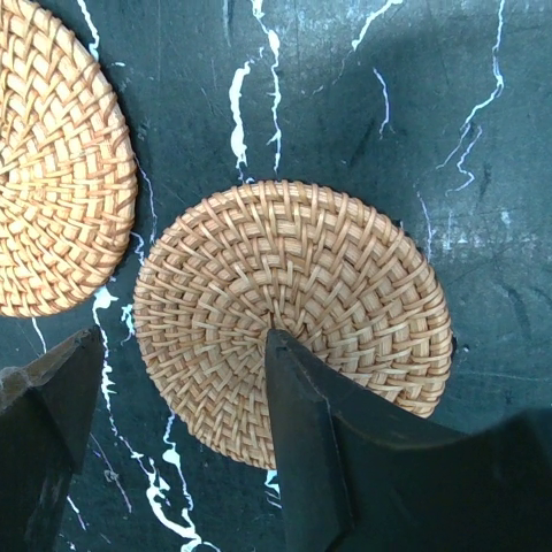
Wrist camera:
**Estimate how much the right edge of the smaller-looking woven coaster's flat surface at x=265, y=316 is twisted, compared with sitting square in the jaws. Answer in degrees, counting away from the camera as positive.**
-19

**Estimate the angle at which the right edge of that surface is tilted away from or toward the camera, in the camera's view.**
14 deg toward

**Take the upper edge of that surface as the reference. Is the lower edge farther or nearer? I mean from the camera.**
farther

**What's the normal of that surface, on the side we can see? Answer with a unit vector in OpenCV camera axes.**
(-0.19, 0.37, -0.91)

